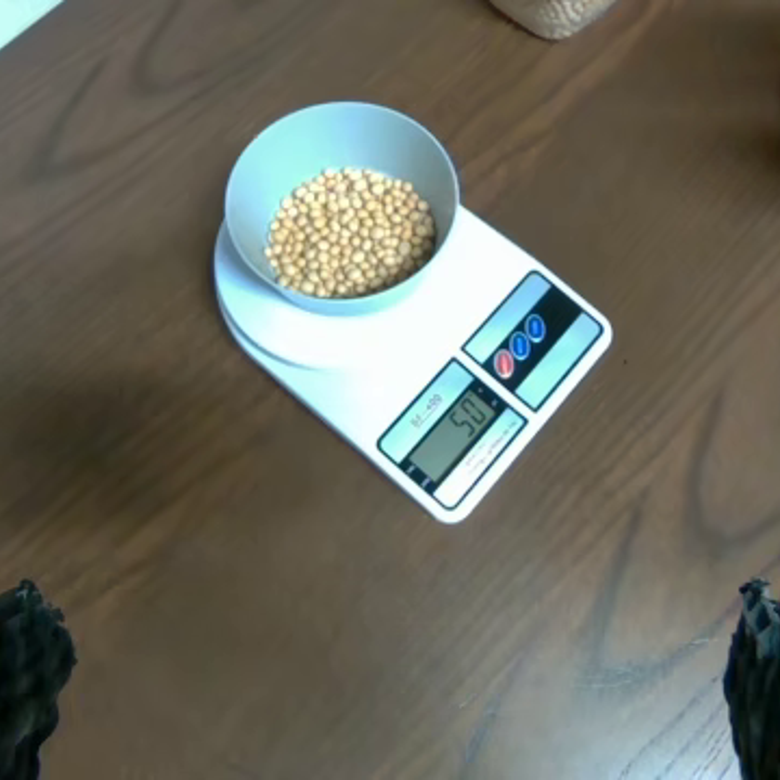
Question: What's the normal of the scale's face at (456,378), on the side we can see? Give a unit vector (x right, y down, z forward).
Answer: x=0.04, y=-0.26, z=-0.97

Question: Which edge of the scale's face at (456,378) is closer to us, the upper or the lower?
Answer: Lower.

